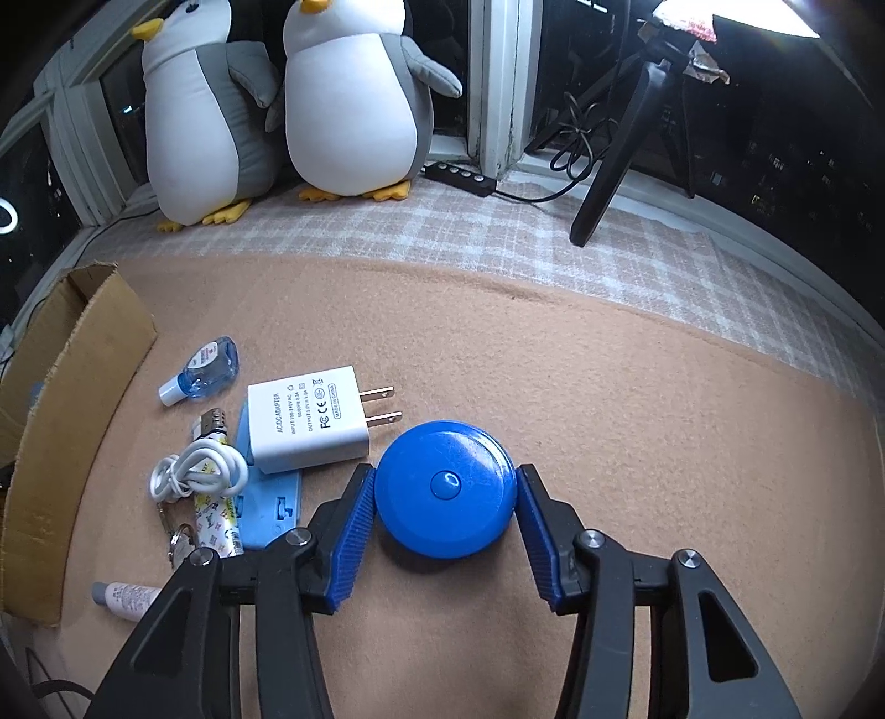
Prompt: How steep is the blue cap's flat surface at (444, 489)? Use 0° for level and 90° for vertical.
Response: 7 degrees

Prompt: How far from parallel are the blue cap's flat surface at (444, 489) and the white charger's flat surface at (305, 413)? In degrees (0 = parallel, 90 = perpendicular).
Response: 15 degrees

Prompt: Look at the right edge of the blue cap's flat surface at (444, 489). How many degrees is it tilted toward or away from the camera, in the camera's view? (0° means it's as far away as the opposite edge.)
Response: Toward by 2 degrees

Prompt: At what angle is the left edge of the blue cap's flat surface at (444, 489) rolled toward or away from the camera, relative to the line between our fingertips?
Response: Away by 3 degrees

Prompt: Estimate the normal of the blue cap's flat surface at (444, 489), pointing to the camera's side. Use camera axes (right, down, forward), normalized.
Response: x=-0.05, y=-0.48, z=-0.88

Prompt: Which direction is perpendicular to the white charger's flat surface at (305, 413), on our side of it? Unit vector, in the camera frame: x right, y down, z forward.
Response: x=0.17, y=-0.60, z=-0.79

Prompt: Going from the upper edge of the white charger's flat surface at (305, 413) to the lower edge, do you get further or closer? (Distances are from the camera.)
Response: Closer

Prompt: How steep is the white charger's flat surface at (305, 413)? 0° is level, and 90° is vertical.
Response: 11 degrees

